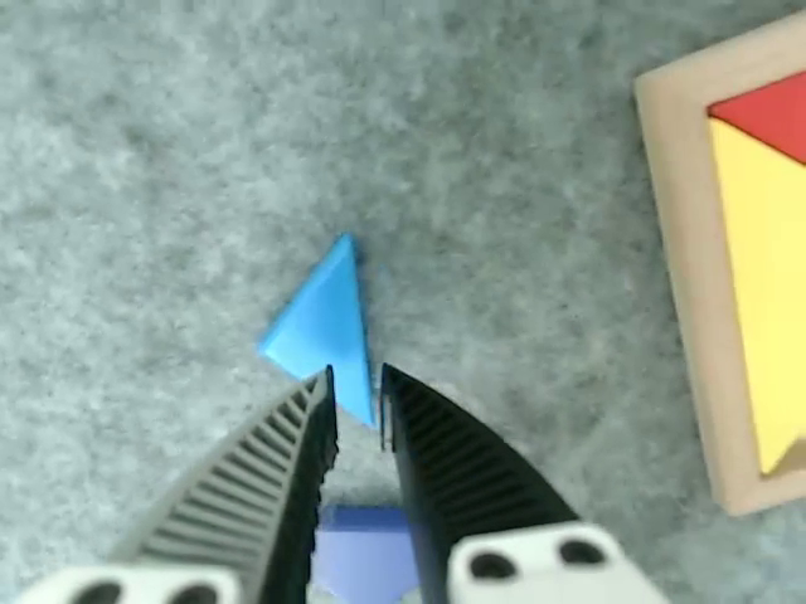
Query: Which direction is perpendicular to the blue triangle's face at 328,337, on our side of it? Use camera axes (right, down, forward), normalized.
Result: [0.05, 0.33, -0.94]
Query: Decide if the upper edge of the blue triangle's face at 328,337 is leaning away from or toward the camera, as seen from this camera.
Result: toward
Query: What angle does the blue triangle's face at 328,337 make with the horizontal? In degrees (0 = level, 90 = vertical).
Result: 2°
